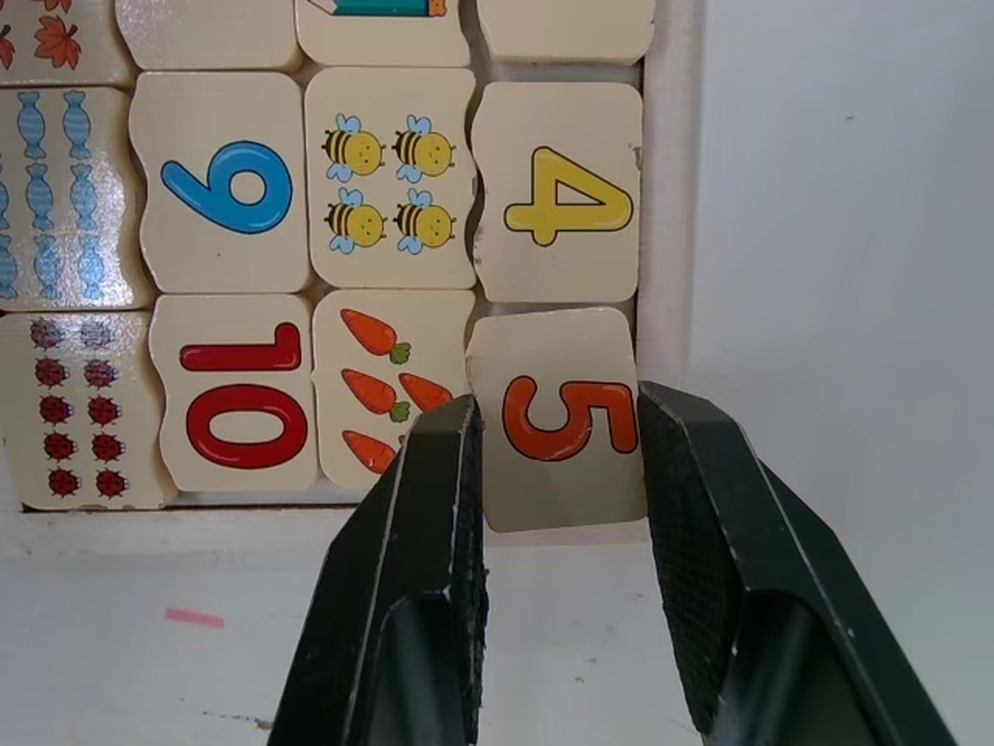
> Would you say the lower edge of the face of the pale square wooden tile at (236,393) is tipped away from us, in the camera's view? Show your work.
Normal (right, down, forward): [0.01, 0.21, -0.98]
Result: yes
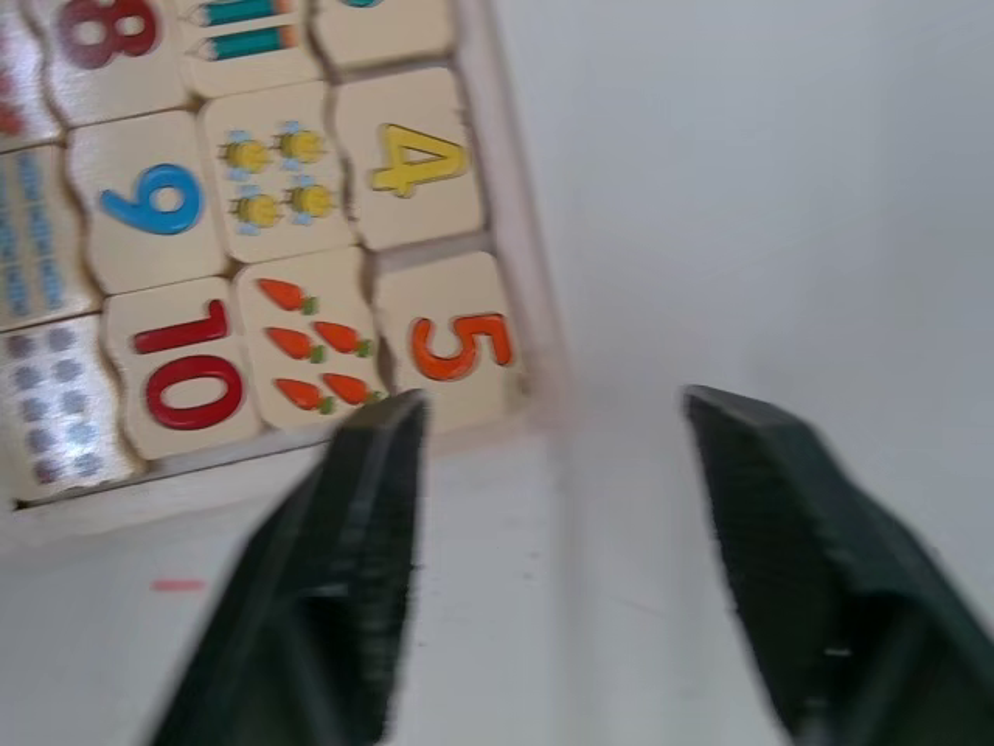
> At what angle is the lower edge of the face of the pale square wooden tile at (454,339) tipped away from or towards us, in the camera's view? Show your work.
Normal (right, down, forward): [0.09, 0.07, -0.99]
Result: away from us by 1 degree
